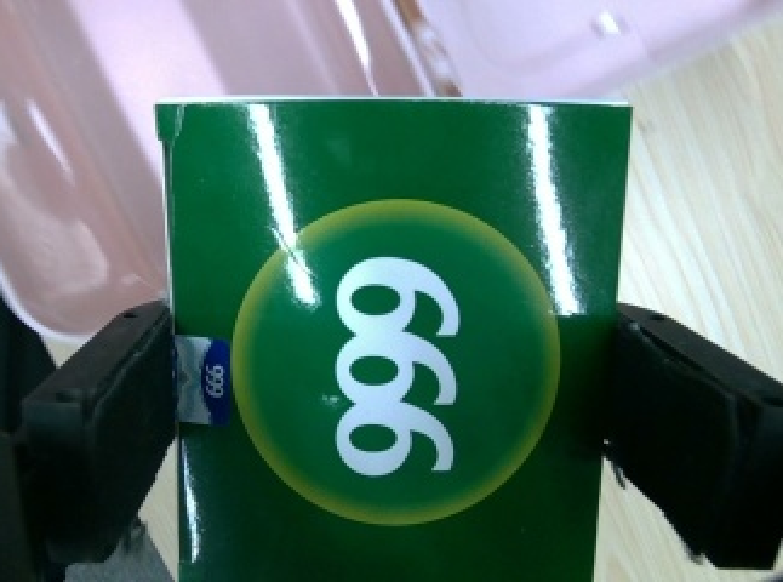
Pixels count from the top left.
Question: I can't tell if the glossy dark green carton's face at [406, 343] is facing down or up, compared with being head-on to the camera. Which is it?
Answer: down

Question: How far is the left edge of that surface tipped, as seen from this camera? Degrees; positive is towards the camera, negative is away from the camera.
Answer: 6

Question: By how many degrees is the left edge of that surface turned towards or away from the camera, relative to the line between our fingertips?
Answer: away by 1 deg

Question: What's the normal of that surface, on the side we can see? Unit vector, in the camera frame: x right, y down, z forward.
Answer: x=0.08, y=0.14, z=-0.99

